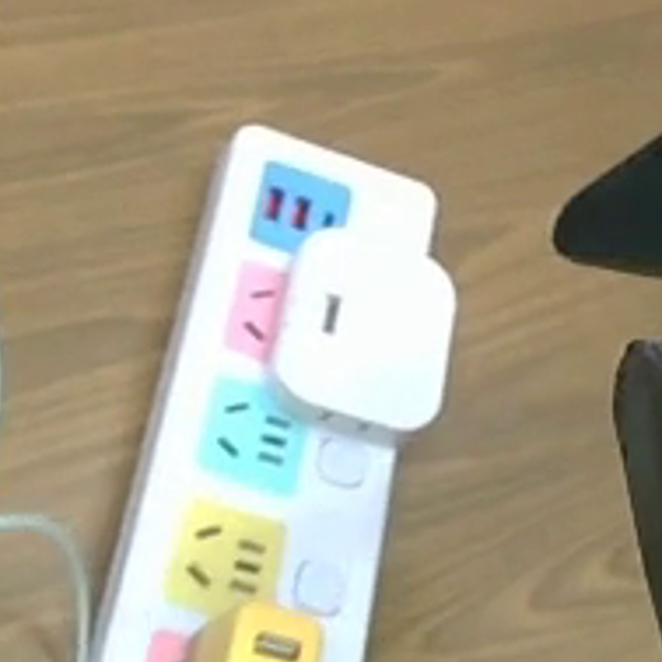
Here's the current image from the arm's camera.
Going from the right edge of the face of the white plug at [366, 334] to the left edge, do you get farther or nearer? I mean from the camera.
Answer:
Nearer
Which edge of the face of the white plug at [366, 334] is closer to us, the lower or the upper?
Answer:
The lower edge
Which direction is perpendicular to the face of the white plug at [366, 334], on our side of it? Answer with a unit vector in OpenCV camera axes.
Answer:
(0.30, -0.38, -0.87)
